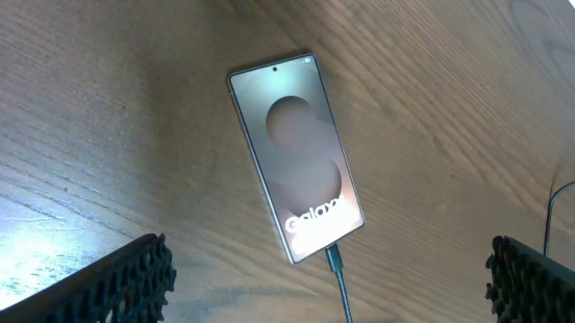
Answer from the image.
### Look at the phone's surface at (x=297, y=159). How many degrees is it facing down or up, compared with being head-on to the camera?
down by 4°

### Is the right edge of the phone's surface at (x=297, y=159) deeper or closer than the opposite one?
deeper

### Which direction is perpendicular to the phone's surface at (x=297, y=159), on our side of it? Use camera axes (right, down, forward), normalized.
[0.37, 0.06, -0.93]

